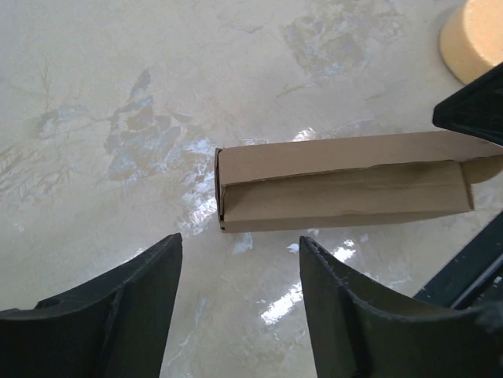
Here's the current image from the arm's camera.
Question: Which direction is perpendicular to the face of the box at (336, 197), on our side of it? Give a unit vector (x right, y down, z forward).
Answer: x=0.07, y=-0.17, z=-0.98

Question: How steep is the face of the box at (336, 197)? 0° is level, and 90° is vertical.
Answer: 1°

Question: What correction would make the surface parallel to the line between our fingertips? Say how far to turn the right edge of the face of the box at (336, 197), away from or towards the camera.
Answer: turn it 4° towards the camera

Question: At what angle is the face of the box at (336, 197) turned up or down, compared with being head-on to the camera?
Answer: 9° up

